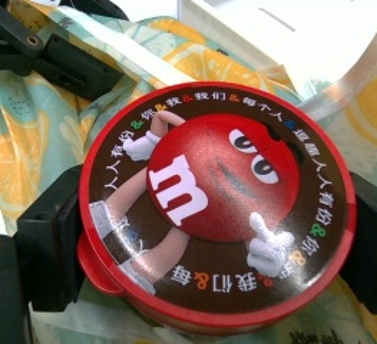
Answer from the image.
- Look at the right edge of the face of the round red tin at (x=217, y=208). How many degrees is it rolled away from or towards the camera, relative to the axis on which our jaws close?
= Towards by 2°.
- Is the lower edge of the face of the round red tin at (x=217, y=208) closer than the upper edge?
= Yes.
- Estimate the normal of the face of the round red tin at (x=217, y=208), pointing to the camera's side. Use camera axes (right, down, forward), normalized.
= (0.00, -0.48, -0.88)
